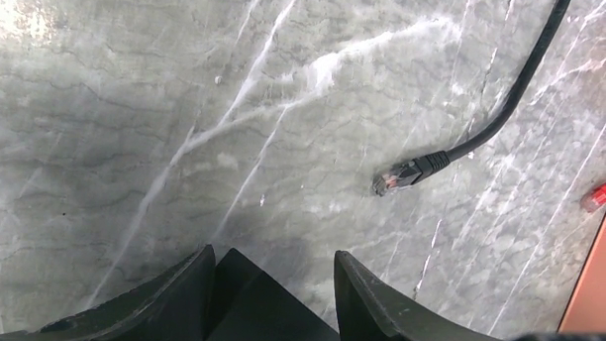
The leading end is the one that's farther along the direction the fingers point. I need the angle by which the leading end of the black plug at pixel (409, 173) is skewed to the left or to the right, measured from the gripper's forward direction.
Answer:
to the right by 64 deg
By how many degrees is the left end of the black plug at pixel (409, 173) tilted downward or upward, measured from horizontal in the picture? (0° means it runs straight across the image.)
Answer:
downward by 21 deg
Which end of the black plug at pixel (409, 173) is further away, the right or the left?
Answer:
the right end
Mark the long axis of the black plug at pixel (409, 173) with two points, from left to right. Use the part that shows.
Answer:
(372, 186) and (448, 158)
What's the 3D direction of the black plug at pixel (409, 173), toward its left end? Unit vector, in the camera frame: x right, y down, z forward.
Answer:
x=-0.89, y=0.31, z=-0.33
